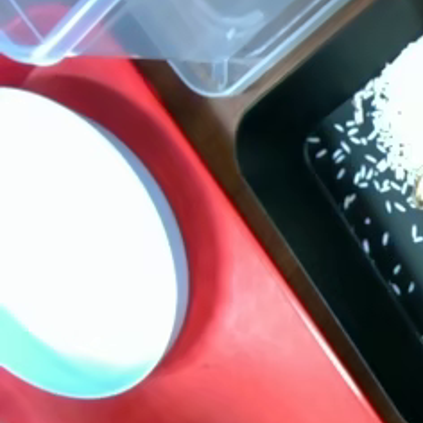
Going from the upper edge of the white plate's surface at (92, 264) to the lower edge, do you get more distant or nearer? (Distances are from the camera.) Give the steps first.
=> Normal (right, down, forward): [-0.67, 0.16, -0.72]
Result: More distant.
